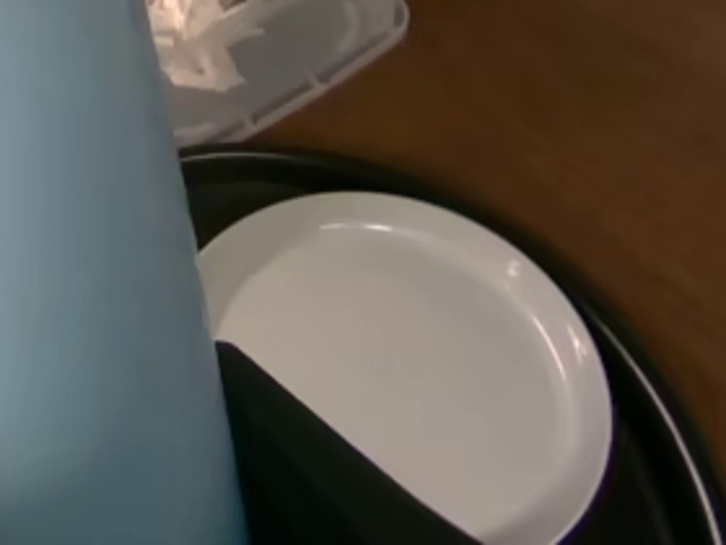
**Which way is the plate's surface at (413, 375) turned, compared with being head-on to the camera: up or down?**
Up.

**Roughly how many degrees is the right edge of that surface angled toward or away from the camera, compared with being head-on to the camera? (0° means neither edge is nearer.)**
Toward by 1°.

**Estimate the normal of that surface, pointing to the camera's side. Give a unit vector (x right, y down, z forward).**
x=-0.06, y=-0.44, z=-0.90

